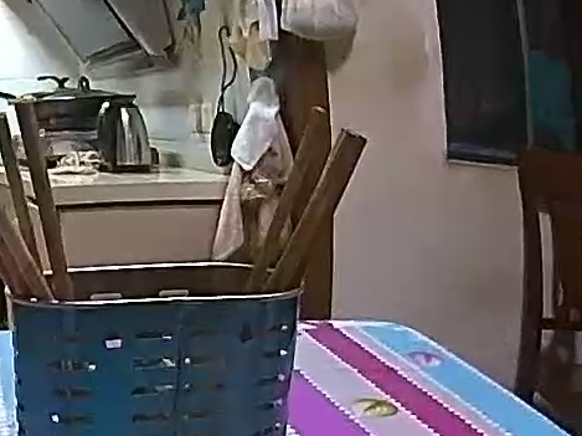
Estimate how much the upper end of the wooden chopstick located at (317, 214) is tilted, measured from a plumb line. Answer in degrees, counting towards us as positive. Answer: -19
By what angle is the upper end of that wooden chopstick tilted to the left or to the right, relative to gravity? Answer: 27 degrees right
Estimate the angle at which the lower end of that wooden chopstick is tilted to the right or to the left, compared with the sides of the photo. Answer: 27 degrees left
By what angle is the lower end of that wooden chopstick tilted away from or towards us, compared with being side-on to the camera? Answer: 10 degrees towards
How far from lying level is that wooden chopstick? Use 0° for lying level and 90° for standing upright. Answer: 58 degrees
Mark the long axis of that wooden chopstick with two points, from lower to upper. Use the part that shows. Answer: (275, 294) and (356, 133)
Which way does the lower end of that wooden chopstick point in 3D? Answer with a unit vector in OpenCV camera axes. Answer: (-0.49, 0.86, -0.15)
